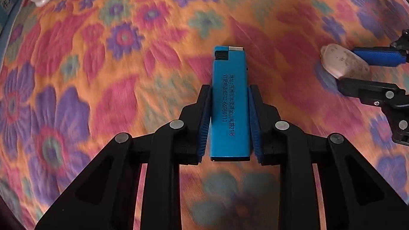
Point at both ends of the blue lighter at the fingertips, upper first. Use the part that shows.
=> (x=231, y=46) and (x=230, y=161)
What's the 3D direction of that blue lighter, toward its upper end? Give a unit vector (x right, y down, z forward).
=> x=0.07, y=-0.96, z=0.28
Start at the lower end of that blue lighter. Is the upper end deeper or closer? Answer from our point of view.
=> Deeper.
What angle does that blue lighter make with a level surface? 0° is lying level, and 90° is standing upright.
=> 3 degrees.
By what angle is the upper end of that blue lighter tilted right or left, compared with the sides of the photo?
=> 1 degree right.
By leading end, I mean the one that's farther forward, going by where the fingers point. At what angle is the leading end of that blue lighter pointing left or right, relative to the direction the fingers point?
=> 1 degree right.
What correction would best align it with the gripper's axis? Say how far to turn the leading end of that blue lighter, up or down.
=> Turn it 36 degrees down.
